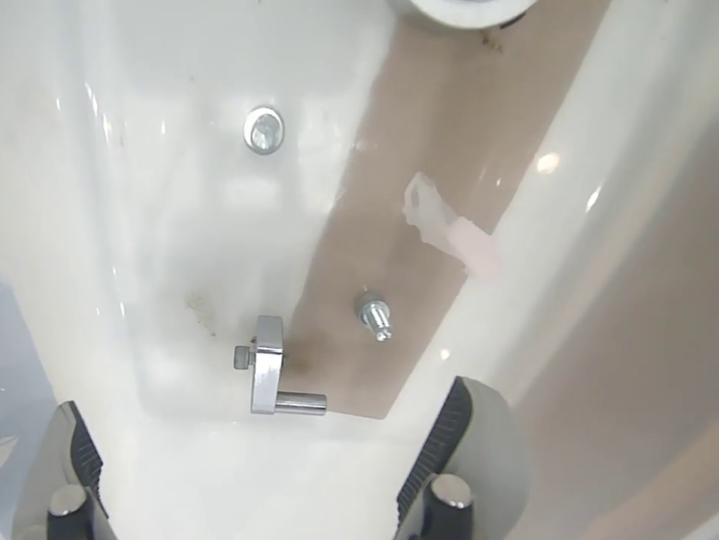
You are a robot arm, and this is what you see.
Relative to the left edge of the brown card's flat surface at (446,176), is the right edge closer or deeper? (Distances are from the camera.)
Deeper.
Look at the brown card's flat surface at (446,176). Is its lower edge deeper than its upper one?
Yep.
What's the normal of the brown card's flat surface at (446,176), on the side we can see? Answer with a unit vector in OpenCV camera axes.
(0.24, 0.39, -0.89)
